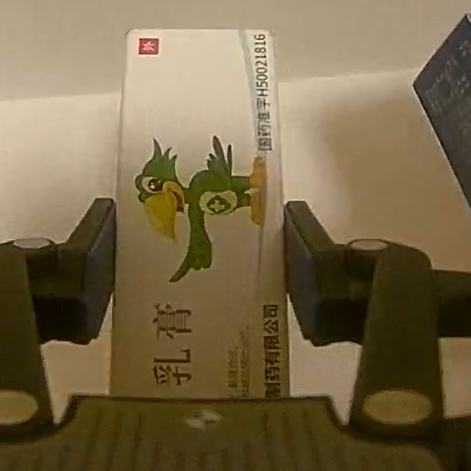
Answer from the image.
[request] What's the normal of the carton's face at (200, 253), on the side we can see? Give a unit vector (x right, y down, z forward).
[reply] (0.02, -0.28, -0.96)
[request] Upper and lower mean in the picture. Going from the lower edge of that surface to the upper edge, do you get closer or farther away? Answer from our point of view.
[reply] Farther away
